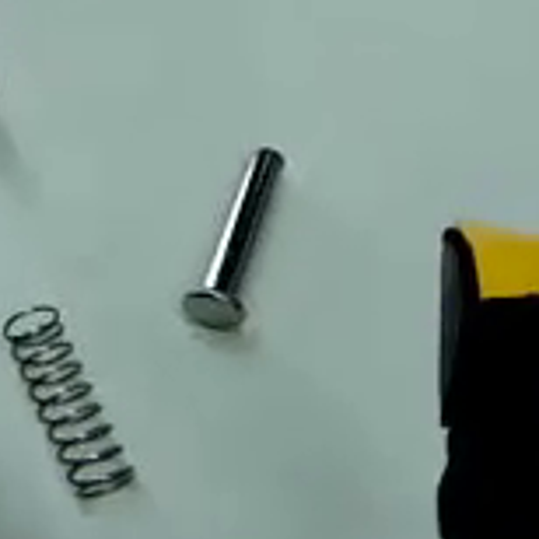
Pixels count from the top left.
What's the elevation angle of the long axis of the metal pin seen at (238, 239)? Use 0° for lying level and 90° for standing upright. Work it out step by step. Ends: upper (268, 149); lower (207, 327)
Axis, lower to upper (right, down, forward): [0.21, -0.78, 0.59]
Up: [0.12, -0.49, -0.87]
Result: 6 degrees.
